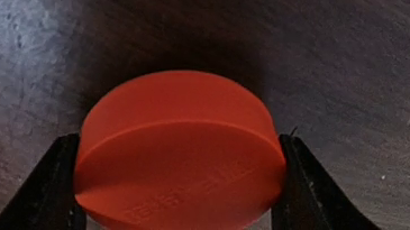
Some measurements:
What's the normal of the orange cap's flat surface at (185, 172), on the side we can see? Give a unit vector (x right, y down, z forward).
(0.15, 0.59, -0.79)
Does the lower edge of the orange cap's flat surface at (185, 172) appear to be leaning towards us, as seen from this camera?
No.
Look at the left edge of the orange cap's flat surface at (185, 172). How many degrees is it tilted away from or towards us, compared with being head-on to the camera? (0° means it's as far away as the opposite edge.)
Towards by 8°.
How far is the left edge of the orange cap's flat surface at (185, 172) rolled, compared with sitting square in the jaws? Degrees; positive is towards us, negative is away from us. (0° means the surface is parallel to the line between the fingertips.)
5
